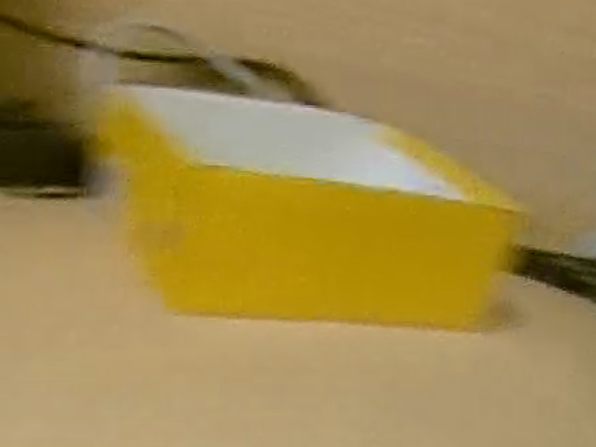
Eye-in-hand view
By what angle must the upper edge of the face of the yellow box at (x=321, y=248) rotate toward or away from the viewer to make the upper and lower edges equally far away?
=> Turn it away from the viewer by 26°
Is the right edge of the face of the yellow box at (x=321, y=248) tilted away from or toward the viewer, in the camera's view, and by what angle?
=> Away by 25°
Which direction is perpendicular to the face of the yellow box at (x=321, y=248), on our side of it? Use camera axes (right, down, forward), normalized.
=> (0.36, 0.39, -0.85)
